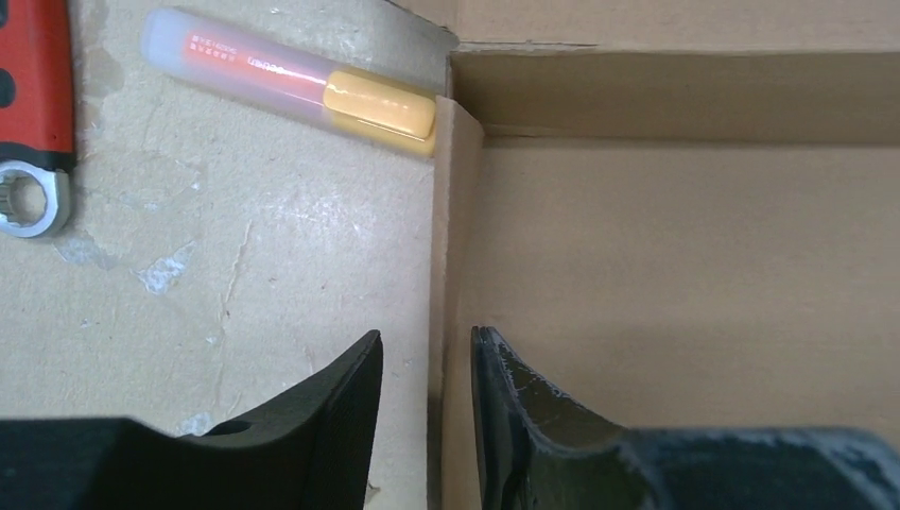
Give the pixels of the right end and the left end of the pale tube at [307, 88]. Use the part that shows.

[439, 129] and [142, 36]

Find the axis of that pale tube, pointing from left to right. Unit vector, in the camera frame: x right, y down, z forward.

(0.95, 0.31, -0.06)

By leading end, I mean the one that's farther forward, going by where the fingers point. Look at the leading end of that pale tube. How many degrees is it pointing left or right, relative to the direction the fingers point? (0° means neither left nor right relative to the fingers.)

left by 75 degrees

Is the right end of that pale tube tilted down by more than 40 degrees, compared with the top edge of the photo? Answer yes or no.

no

